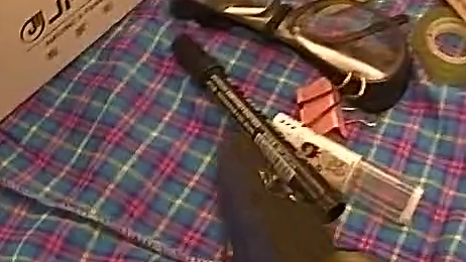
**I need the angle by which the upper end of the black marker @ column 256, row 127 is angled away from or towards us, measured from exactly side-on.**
33° away

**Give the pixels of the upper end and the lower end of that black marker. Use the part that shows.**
column 176, row 37 and column 336, row 218

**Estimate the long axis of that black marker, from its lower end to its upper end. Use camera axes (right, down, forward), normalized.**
x=-0.54, y=-0.64, z=0.55

